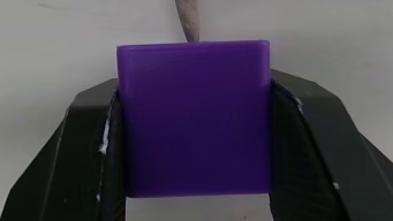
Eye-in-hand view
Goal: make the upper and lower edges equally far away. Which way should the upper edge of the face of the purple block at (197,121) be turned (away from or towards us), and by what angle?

Turn it away from us by 6°

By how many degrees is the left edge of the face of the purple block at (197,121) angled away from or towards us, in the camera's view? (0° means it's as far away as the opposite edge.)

Towards us by 6°

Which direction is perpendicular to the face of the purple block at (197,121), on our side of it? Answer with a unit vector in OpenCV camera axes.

(0.09, 0.09, -0.99)

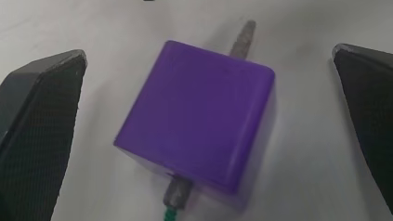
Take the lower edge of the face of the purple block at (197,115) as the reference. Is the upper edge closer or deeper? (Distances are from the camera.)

Deeper

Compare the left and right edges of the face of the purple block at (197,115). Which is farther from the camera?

The left edge

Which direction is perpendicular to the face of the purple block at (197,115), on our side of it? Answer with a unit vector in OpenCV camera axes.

(-0.14, -0.37, -0.92)

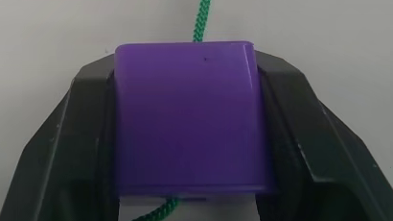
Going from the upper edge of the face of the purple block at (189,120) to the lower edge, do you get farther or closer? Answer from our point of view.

Closer

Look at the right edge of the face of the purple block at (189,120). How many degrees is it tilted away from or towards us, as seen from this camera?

Towards us by 1°

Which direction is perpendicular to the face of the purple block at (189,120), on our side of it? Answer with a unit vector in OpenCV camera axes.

(0.00, -0.18, -0.98)

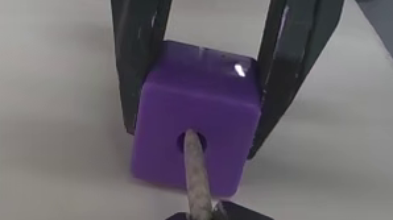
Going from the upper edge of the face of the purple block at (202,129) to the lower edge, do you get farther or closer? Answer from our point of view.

Farther

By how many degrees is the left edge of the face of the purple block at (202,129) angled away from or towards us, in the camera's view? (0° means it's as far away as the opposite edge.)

Away from us by 4°

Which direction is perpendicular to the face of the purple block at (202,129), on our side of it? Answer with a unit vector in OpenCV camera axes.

(-0.07, 0.43, -0.90)

